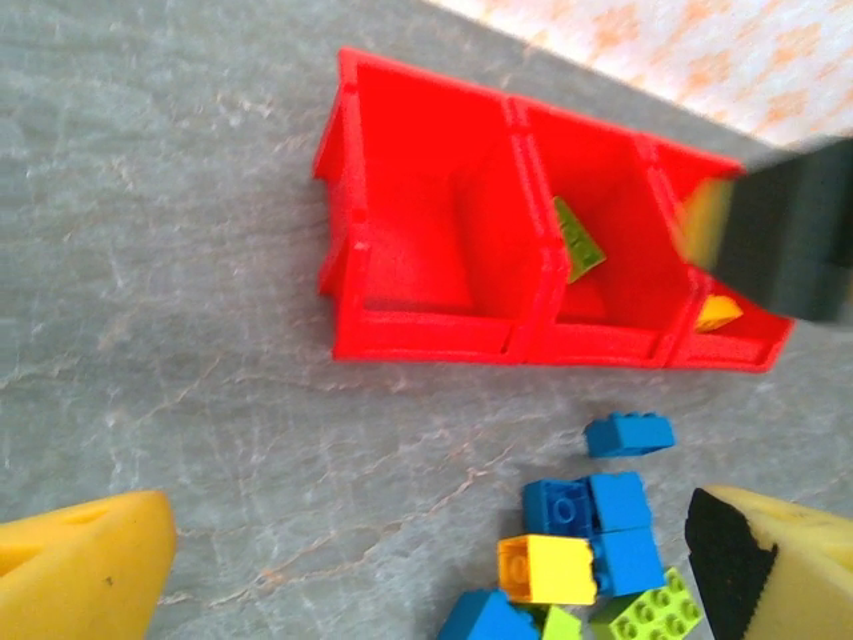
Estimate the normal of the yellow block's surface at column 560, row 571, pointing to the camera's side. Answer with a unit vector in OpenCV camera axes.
(0.40, -0.45, -0.79)
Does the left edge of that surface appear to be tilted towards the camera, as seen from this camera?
Yes.
